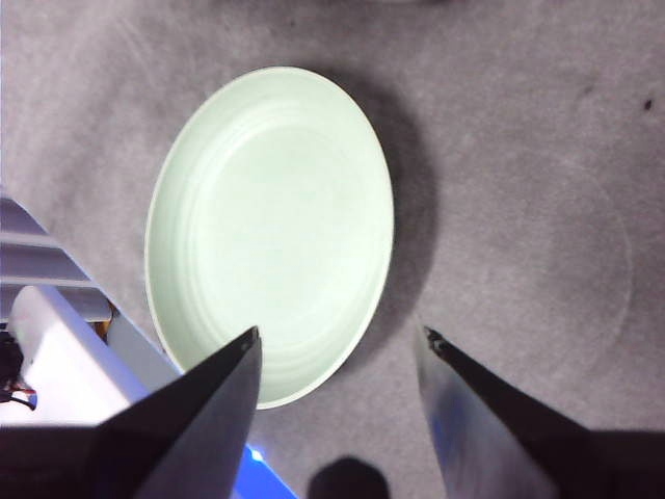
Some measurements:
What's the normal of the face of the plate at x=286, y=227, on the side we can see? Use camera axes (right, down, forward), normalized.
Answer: [-0.62, -0.08, -0.78]
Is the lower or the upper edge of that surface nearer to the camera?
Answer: lower
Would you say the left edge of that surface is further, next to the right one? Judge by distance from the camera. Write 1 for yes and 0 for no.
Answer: 1
